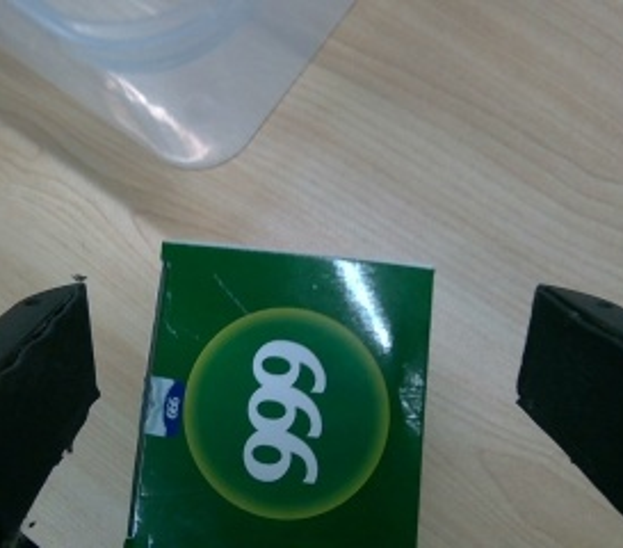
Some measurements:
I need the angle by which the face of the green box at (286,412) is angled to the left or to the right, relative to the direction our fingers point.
Left by 4°
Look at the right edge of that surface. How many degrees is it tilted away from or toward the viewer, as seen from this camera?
0°
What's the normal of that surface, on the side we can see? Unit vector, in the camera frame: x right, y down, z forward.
[0.05, -0.14, -0.99]
